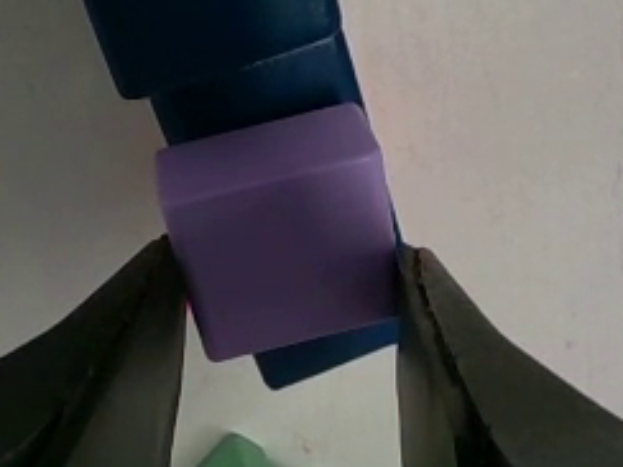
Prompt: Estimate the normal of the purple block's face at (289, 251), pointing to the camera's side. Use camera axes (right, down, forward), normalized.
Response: x=0.16, y=0.58, z=-0.80

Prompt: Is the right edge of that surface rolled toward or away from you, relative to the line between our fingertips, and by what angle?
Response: away by 11 degrees

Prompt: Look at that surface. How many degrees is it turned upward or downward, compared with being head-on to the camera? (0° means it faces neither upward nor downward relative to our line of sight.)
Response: down by 37 degrees

